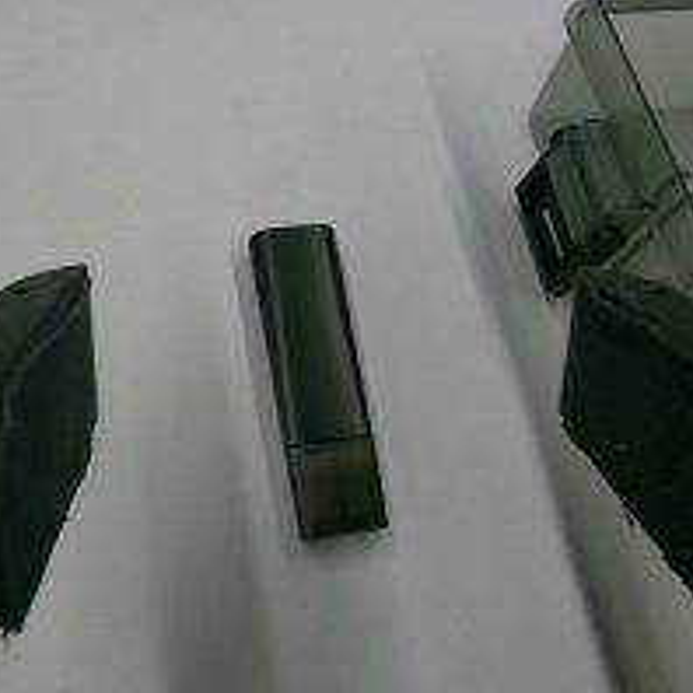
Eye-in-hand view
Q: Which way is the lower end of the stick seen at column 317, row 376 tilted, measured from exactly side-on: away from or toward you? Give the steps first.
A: Ends: lower column 346, row 535; upper column 289, row 225
Axis, upper to lower (right, down, forward): (0.19, 0.93, -0.31)
Result: toward
